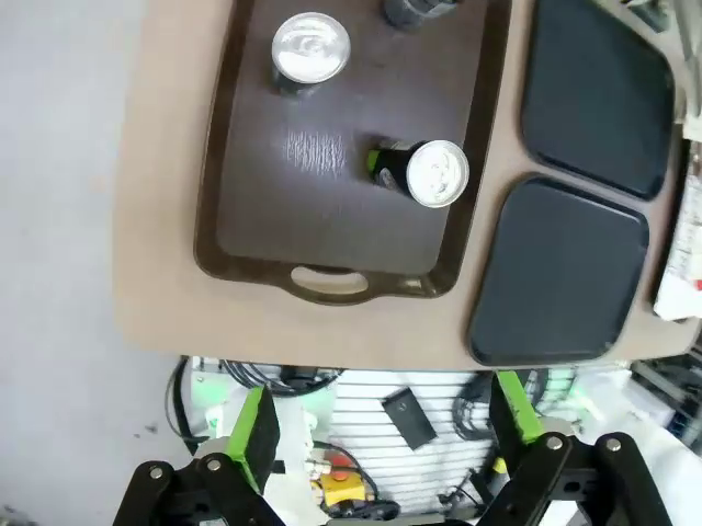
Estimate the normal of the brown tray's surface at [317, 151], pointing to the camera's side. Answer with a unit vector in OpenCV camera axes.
[0.23, 0.30, -0.92]
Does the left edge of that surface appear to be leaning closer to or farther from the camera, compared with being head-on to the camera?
Closer to the camera
